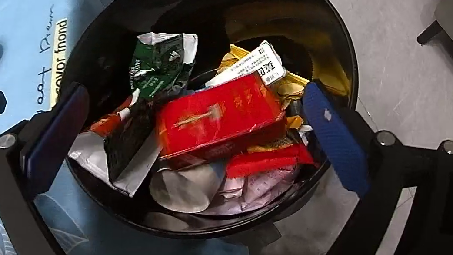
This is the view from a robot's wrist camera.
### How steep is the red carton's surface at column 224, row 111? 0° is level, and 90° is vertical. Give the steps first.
Normal (right, down, forward): (-0.06, -0.54, -0.84)
Up: (-0.19, -0.25, -0.95)
Result: 19 degrees

